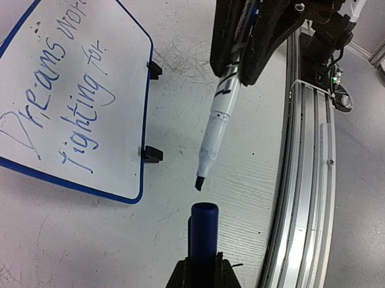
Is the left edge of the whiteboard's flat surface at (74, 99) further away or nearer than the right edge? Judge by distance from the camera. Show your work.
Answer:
Normal (right, down, forward): (0.90, -0.24, -0.36)
Result: nearer
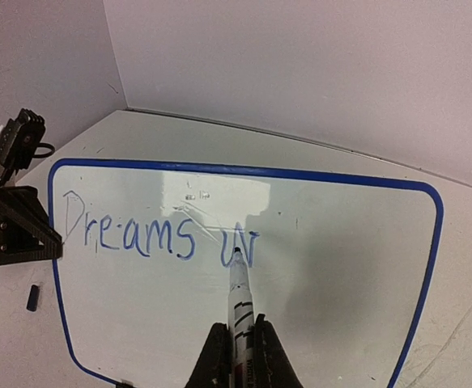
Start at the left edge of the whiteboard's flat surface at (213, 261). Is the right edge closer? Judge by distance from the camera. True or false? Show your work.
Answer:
Normal (right, down, forward): (-0.18, 0.13, -0.98)
Result: true
